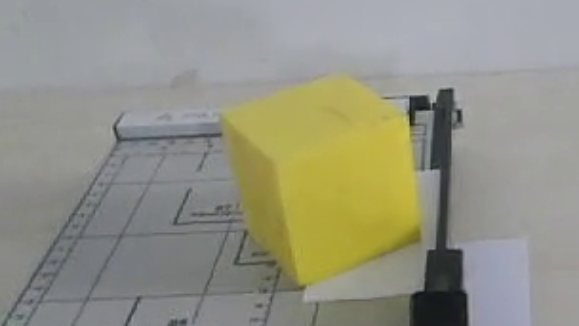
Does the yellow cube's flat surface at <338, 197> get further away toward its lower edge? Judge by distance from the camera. yes
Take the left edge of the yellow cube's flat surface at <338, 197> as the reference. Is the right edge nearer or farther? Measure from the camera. farther
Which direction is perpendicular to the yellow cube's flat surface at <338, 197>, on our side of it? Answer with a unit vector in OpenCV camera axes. (0.41, 0.35, -0.84)
